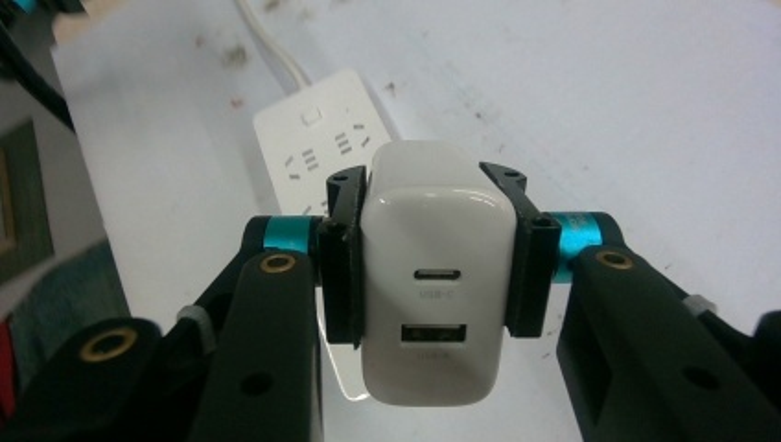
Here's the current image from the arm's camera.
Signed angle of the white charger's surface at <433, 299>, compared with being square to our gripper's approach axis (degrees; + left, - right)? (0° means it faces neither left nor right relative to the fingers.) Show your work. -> Normal (right, down, forward): (-0.02, 0.35, -0.94)
Fingers: (-0.01, -0.31, 0.95)
Result: 2
